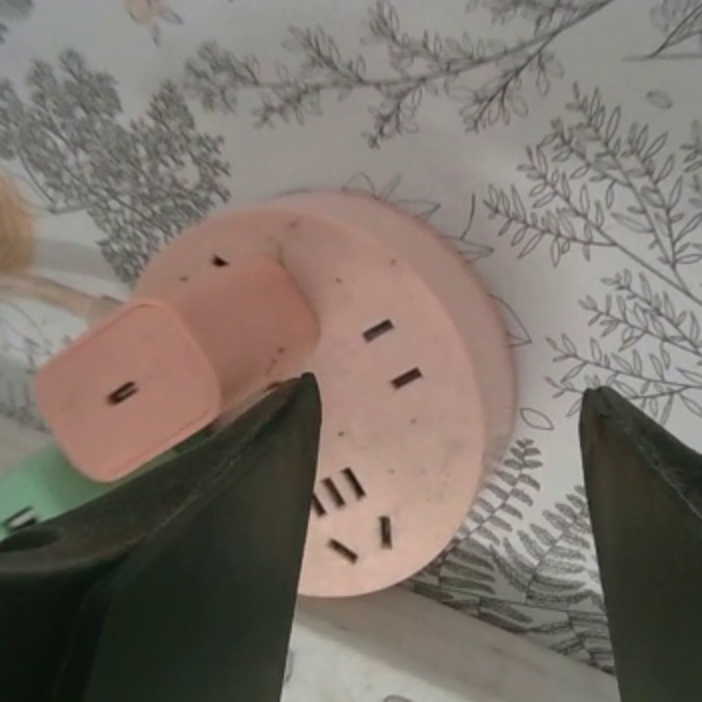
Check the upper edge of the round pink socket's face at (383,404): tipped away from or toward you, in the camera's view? Toward.
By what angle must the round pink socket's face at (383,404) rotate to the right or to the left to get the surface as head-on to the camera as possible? Turn it right by 23°.
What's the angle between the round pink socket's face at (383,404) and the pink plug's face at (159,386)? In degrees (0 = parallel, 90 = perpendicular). 2°.
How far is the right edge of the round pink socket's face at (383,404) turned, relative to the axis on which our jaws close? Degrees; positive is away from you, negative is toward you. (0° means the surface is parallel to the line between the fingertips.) -16
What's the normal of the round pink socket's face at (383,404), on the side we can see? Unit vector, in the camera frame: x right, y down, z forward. (-0.40, 0.29, -0.87)
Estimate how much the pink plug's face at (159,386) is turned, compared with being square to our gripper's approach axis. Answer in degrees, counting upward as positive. 38
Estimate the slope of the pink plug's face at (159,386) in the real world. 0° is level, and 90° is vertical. 2°.
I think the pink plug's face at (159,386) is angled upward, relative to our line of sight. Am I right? No.
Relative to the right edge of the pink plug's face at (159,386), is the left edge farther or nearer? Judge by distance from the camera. Farther.
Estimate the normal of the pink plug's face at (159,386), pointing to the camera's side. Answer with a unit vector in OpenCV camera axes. (-0.40, 0.26, -0.88)
